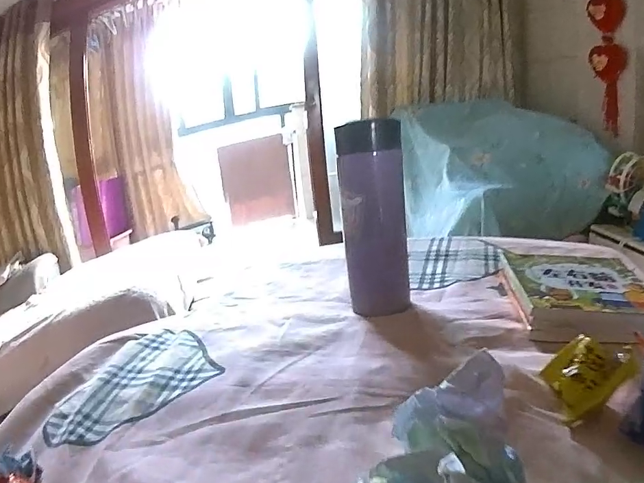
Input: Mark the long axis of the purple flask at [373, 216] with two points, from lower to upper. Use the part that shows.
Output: [384, 315] and [364, 119]
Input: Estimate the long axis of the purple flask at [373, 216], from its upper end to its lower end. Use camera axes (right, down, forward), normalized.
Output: x=0.16, y=0.97, z=0.15
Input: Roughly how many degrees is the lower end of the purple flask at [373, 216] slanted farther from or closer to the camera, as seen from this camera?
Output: Farther from the camera by 7°.
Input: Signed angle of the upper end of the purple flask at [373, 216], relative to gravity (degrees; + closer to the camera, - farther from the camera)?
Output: -5
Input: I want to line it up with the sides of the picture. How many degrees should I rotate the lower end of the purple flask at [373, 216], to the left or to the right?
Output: Turn it to the left by 6°.
